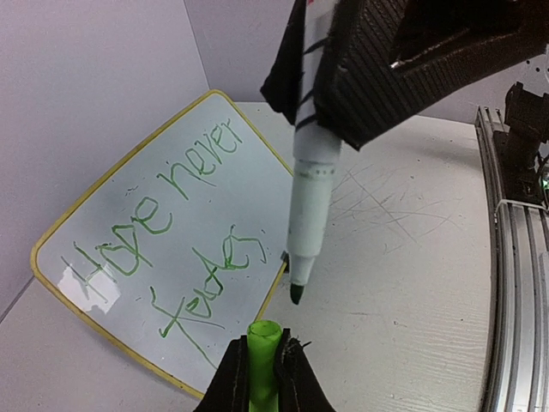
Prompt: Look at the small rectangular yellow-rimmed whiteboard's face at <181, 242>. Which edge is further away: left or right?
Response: the right edge

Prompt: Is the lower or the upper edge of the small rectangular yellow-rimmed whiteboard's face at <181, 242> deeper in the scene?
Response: the upper edge

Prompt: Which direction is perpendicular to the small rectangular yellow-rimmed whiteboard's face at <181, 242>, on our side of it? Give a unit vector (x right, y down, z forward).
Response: (0.67, -0.28, -0.68)

